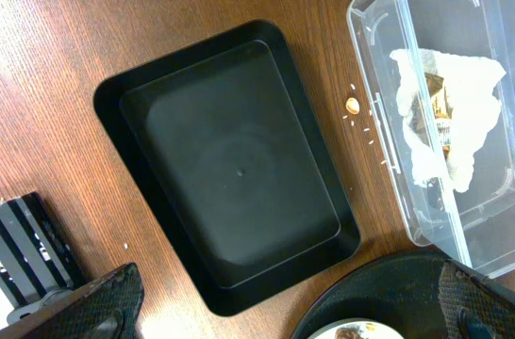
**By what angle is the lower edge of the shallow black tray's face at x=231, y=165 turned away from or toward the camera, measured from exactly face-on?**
9 degrees away.

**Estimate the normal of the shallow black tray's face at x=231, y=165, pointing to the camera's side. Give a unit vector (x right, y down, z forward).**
x=0.10, y=0.17, z=-0.98

